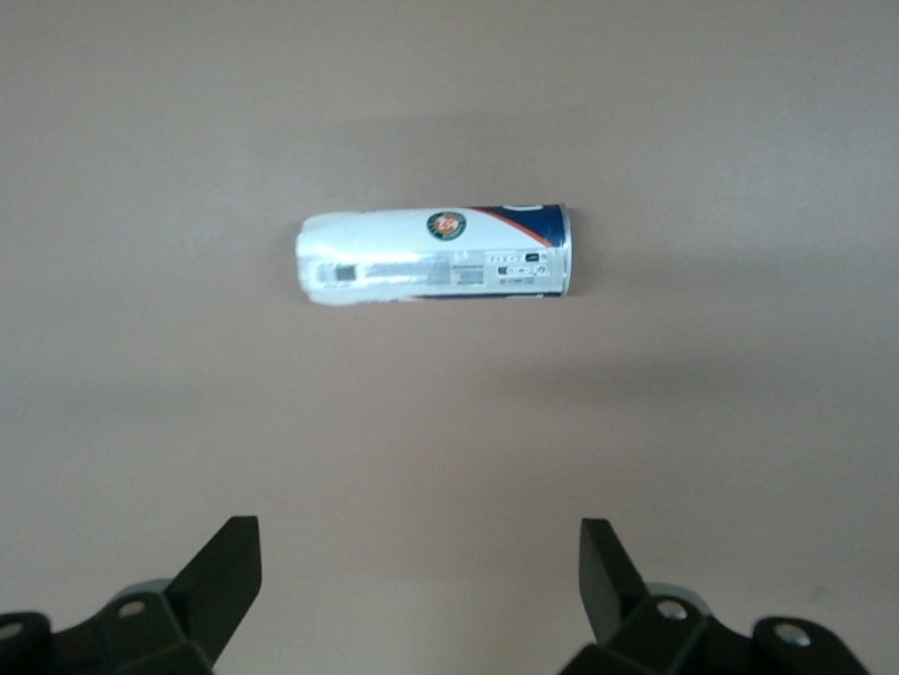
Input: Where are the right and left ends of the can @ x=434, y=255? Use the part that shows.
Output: x=570, y=249 and x=297, y=262
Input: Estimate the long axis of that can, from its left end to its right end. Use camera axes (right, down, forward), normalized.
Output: [1.00, -0.04, -0.07]
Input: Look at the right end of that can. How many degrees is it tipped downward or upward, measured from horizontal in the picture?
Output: 3° up
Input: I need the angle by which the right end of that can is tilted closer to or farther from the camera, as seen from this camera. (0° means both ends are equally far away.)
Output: 6° closer
